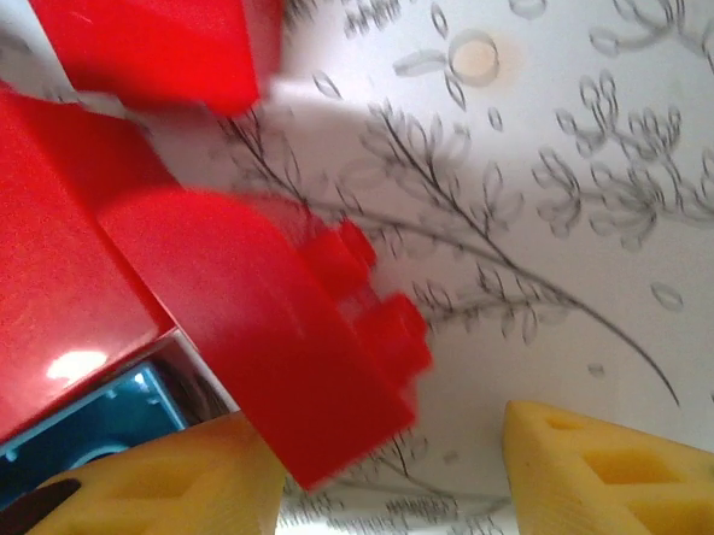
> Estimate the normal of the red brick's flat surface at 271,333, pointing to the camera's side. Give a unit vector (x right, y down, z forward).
[-0.01, 0.16, -0.99]
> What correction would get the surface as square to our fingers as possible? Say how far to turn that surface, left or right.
Turn it left by 3 deg.
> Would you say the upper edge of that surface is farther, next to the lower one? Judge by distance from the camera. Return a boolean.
False
